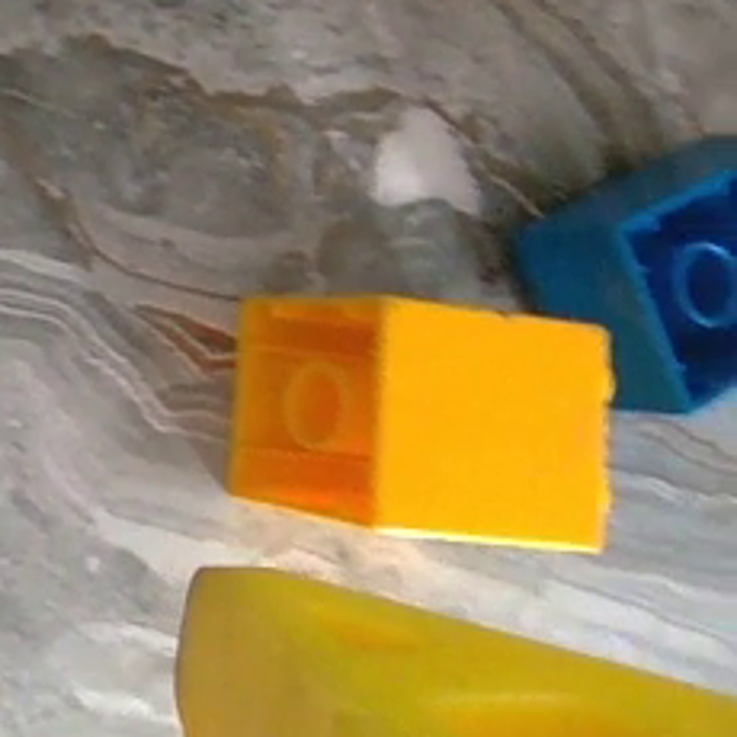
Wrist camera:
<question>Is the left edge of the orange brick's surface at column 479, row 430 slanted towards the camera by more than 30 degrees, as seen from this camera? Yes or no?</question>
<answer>yes</answer>
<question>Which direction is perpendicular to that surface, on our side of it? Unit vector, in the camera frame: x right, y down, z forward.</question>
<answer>[0.65, 0.01, -0.76]</answer>
